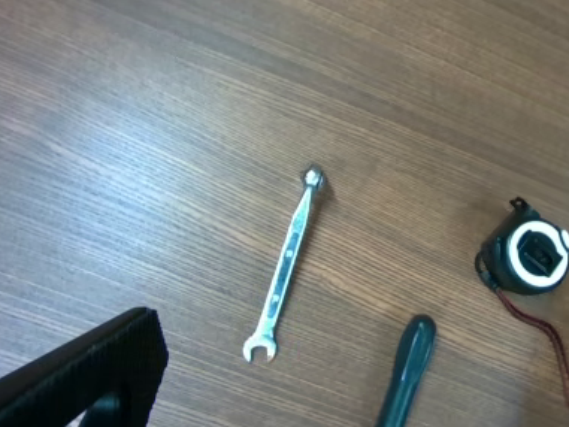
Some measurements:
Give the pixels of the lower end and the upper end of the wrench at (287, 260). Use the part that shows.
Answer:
(254, 363) and (317, 166)
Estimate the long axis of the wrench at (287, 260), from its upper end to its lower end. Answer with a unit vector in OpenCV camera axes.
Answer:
x=-0.30, y=0.94, z=-0.16
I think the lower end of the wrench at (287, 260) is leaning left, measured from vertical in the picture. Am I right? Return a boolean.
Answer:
True
